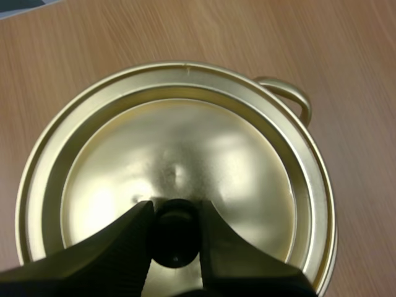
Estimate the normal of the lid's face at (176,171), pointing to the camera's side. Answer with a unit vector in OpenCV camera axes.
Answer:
[-0.01, -0.06, -1.00]
